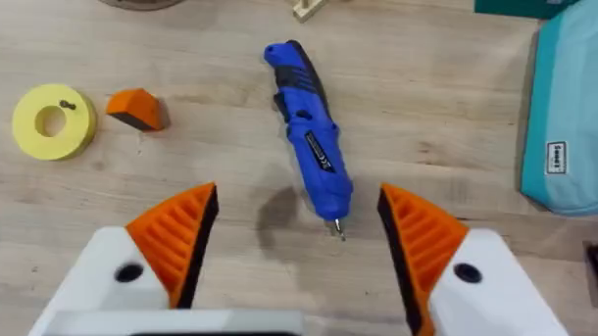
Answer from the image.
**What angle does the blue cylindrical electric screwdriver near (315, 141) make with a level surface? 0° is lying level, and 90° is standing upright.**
2°

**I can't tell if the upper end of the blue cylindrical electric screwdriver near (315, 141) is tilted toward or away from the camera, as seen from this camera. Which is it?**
away

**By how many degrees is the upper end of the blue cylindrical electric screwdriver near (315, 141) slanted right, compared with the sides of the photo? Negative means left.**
-17

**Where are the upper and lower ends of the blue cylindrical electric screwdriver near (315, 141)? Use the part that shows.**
(285, 40) and (344, 239)

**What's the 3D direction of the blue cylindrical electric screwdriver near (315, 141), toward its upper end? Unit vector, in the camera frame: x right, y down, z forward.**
[-0.27, -0.95, 0.14]

